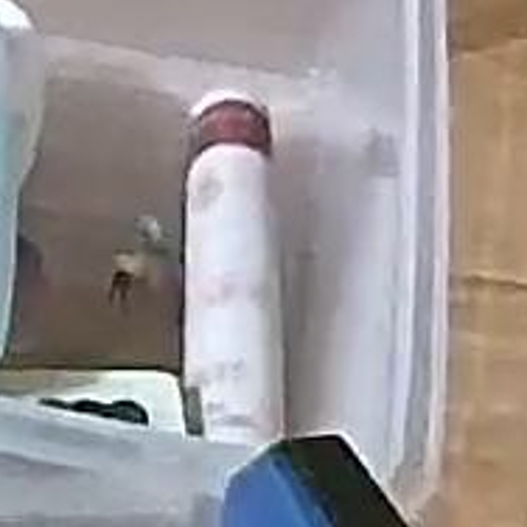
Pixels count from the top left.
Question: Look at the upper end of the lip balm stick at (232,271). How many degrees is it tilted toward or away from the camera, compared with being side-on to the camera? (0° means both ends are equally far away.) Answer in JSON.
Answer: {"direction": "away", "degrees": 42}

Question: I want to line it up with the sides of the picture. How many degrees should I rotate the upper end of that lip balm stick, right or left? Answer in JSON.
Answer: {"turn": "none", "degrees": 0}

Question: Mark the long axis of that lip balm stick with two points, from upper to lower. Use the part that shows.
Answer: (229,95) and (231,447)

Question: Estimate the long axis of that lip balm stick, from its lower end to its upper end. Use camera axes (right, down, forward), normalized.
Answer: x=-0.03, y=-0.74, z=0.67

